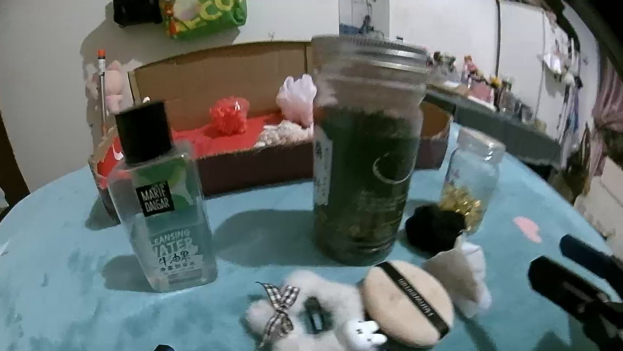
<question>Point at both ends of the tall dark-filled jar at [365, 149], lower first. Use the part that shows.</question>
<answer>[352, 264] and [366, 36]</answer>
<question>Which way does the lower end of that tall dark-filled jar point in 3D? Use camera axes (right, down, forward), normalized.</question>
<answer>[0.01, 0.91, 0.41]</answer>
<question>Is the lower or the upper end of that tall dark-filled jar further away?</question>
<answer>Lower</answer>
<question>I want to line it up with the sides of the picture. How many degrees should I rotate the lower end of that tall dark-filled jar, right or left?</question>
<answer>Turn it right by 4 deg</answer>
